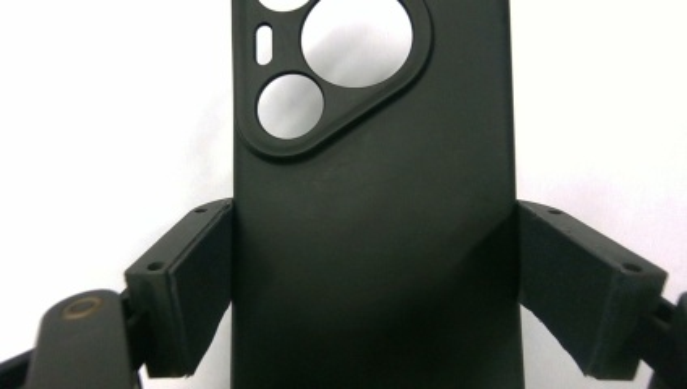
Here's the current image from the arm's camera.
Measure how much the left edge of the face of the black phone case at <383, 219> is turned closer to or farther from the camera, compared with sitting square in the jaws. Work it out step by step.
Normal (right, down, forward): (0.02, -0.03, -1.00)
Line between the fingertips: (1.00, 0.00, 0.00)
Result: closer to the camera by 1°
